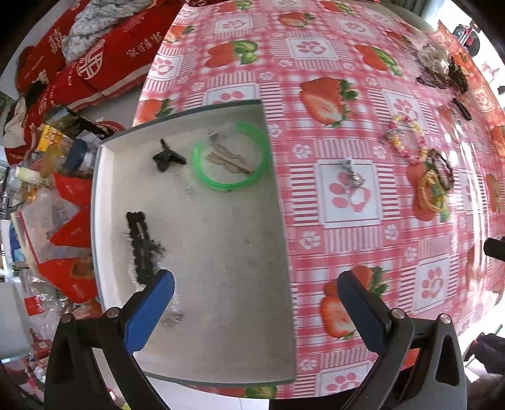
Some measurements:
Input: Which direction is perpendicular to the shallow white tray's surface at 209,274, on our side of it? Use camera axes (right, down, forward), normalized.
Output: (-0.06, -0.16, -0.98)
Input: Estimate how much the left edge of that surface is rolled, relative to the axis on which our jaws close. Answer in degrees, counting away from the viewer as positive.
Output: 4
